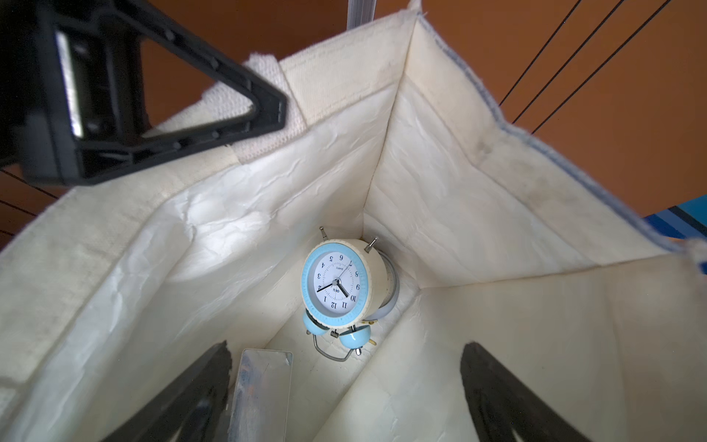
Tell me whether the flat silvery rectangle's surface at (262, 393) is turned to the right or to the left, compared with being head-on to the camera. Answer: To the right.
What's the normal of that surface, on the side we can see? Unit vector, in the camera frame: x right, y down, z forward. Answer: x=0.54, y=-0.51, z=-0.67
